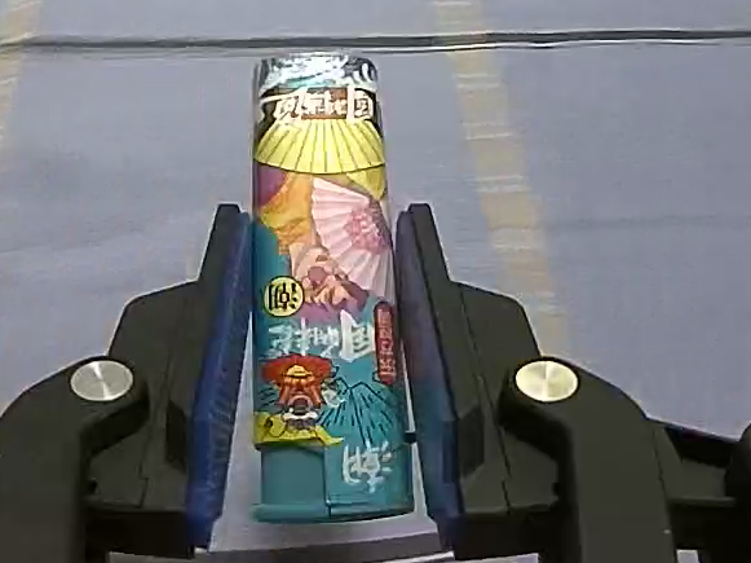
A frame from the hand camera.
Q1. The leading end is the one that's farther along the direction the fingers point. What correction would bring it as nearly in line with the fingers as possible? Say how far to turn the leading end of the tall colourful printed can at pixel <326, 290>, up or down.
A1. Turn it 38° down.

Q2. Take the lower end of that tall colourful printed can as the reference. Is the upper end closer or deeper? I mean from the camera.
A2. Deeper.

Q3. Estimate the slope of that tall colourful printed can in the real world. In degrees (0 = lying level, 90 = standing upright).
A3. 10°.

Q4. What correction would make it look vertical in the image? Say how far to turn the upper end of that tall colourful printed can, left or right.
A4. Turn it 3° right.

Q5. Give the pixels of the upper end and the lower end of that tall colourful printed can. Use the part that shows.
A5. <312, 55> and <340, 523>

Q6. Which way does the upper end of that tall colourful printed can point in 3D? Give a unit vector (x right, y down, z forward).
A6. (-0.08, -0.95, 0.31)

